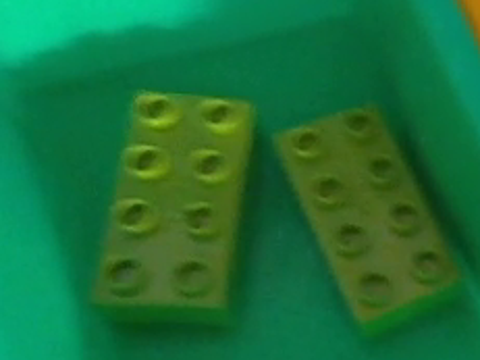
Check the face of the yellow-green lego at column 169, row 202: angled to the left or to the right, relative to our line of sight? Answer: left
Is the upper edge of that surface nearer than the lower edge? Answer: nope
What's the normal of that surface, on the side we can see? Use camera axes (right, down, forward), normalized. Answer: x=-0.16, y=-0.38, z=-0.91
